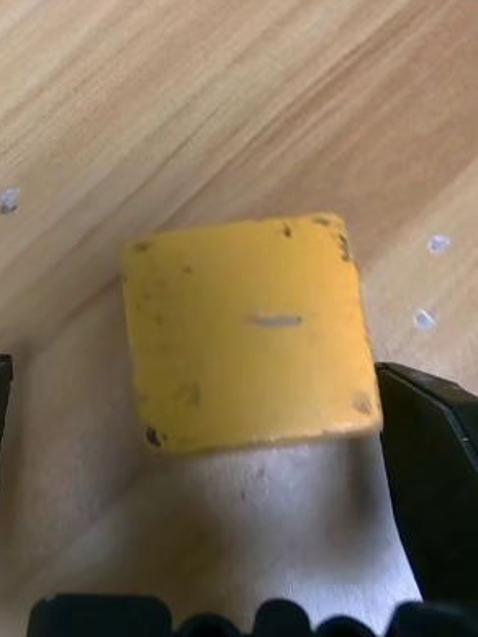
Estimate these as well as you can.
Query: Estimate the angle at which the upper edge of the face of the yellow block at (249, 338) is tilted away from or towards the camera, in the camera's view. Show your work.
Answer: Normal (right, down, forward): x=0.00, y=-0.21, z=-0.98
Result: 10° away.
